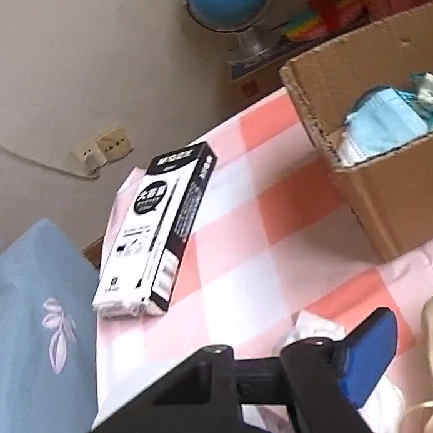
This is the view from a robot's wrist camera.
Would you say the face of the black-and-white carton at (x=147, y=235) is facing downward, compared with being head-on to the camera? No.
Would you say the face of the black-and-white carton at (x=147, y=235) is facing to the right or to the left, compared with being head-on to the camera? Left.
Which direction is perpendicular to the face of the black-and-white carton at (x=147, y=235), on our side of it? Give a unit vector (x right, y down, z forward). x=-0.51, y=-0.64, z=-0.57
